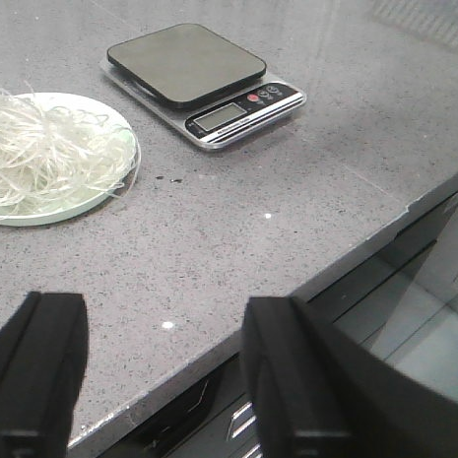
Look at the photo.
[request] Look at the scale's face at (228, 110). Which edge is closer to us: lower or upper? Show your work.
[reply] Normal (right, down, forward): (0.19, -0.62, -0.76)
Result: lower
